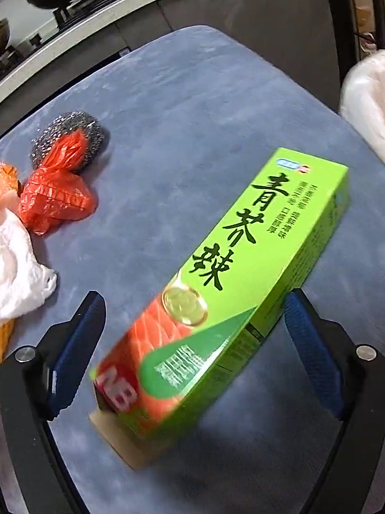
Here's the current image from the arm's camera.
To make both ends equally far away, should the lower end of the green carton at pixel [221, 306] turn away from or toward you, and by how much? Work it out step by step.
Ends: lower [102, 446]; upper [324, 151]
Axis, upper to lower (right, down, forward): x=-0.61, y=0.78, z=-0.16
Result: turn it away from me by 7°
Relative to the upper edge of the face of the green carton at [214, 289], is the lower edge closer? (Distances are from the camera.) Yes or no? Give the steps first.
Normal (right, down, forward): x=-0.33, y=-0.44, z=-0.83
Result: yes
